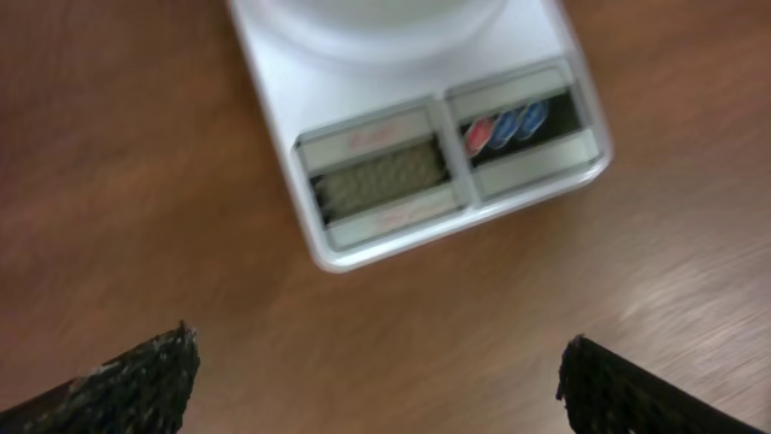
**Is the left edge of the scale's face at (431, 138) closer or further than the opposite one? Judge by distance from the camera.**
Closer.

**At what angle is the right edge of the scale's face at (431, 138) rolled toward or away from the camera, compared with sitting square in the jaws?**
Away by 6 degrees.

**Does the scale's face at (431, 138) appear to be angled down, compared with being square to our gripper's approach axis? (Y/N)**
N

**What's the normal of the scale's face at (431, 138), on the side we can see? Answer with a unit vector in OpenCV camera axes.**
[0.10, -0.07, -0.99]

